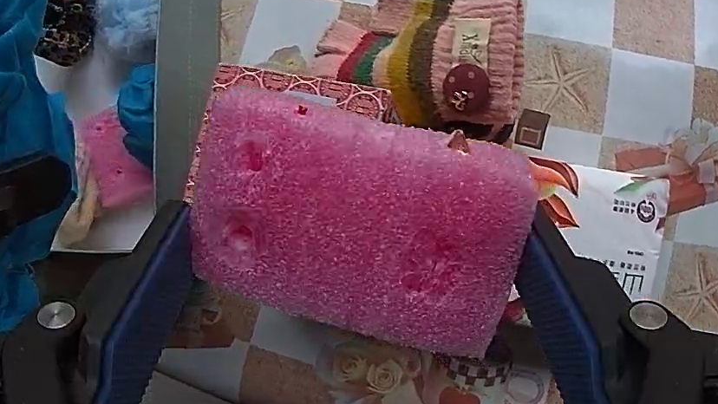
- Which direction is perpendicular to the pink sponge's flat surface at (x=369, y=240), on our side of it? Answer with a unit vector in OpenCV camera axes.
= (-0.13, 0.26, -0.96)
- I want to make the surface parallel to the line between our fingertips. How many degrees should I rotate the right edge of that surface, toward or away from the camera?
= Turn it 8 deg away from the camera.
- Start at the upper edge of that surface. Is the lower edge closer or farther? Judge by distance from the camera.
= Farther.
